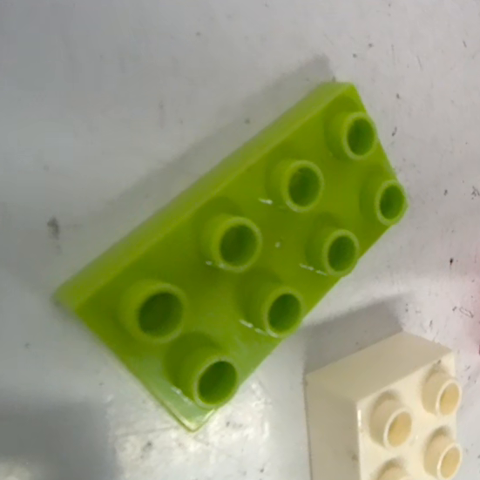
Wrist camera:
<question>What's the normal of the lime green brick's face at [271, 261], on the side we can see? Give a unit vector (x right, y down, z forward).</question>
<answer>[0.48, 0.14, -0.87]</answer>
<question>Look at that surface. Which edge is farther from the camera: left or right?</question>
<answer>Right.</answer>
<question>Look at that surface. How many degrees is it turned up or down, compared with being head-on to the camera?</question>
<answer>Down by 11 degrees.</answer>
